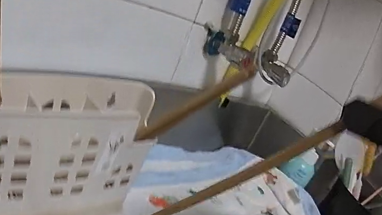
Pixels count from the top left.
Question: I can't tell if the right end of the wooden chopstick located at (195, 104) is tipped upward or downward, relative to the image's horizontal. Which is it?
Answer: up

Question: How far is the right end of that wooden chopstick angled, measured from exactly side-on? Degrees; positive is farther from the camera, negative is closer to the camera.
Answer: -23

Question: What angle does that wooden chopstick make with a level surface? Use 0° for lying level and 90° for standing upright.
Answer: 60°

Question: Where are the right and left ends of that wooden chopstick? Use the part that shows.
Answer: (254, 68) and (135, 141)

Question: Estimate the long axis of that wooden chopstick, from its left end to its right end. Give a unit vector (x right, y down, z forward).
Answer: [0.78, -0.49, -0.38]

